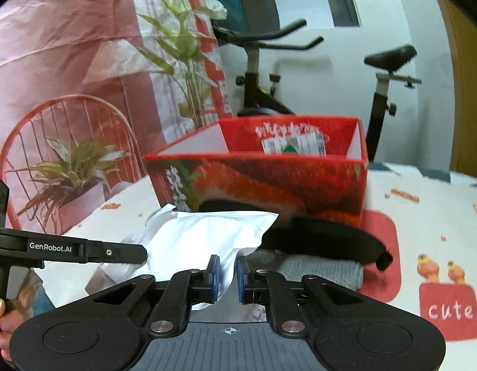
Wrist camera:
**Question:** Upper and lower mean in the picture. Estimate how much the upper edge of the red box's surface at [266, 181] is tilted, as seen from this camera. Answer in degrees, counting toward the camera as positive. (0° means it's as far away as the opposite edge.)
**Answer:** 27

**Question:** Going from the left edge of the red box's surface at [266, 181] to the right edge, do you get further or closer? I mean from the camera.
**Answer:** Closer.

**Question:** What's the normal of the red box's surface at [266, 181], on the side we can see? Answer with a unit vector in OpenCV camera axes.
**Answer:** (-0.47, 0.44, -0.76)

